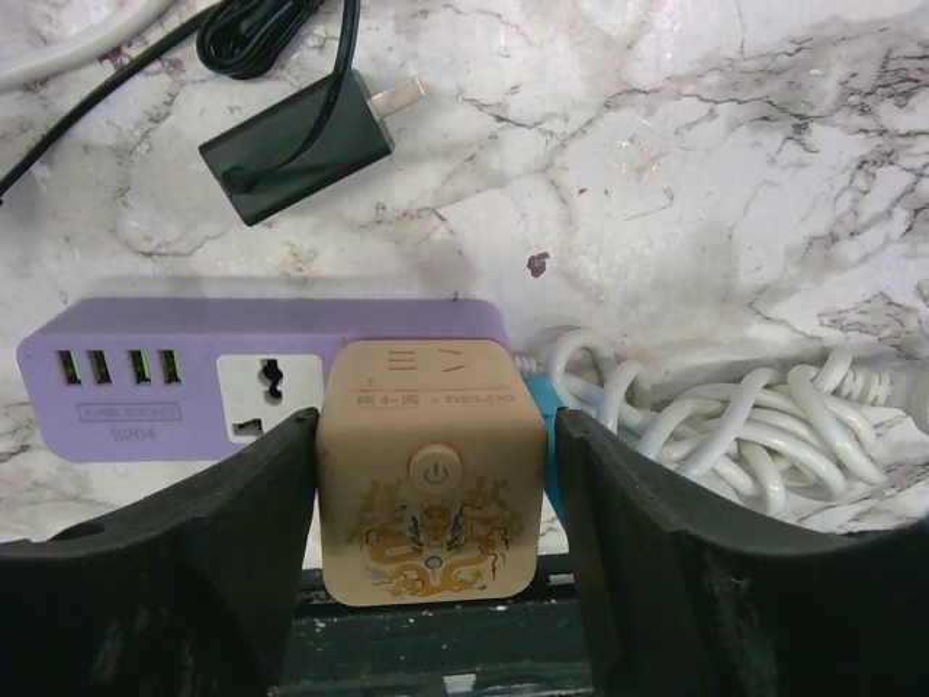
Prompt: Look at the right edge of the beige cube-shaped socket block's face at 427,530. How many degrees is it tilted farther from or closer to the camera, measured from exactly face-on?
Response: 6° farther

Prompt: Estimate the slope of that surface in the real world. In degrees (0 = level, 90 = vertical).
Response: 6°

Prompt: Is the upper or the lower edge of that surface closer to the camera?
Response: upper

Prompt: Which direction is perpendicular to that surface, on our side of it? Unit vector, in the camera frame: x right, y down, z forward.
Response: (0.14, 0.30, -0.94)

